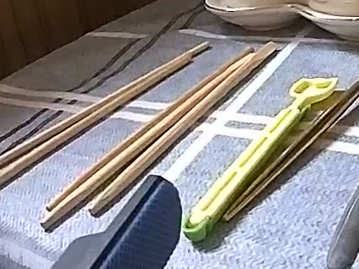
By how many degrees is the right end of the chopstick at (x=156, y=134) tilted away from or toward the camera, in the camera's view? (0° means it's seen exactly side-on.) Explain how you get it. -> Ends: right (x=274, y=42); left (x=43, y=227)
Axis, left to right (right, down, forward): x=0.60, y=-0.49, z=0.64
Result: 41° away from the camera.
